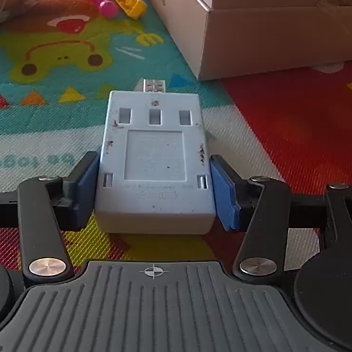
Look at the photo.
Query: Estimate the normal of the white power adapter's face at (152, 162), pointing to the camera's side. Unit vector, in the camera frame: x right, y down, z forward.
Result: (0.08, -0.60, -0.80)
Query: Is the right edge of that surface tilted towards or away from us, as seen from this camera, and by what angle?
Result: 3° away from us
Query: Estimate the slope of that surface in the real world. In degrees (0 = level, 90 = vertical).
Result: 3°
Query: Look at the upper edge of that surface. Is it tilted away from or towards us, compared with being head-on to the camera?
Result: Away from us
